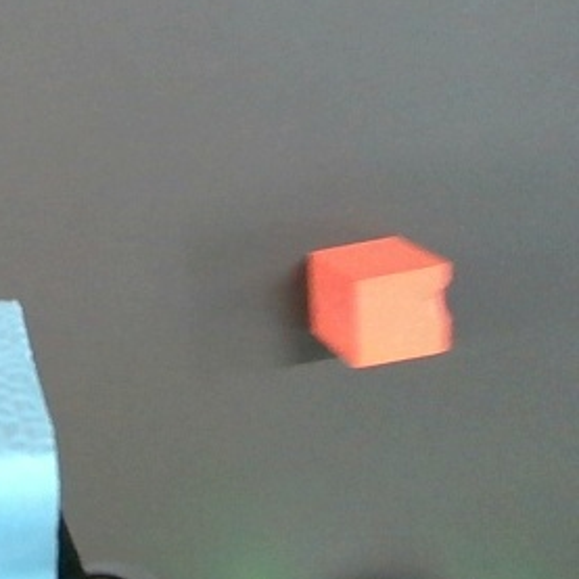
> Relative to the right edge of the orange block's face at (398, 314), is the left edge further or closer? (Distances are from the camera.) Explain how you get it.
Normal (right, down, forward): [0.44, 0.31, -0.84]
Result: Closer.
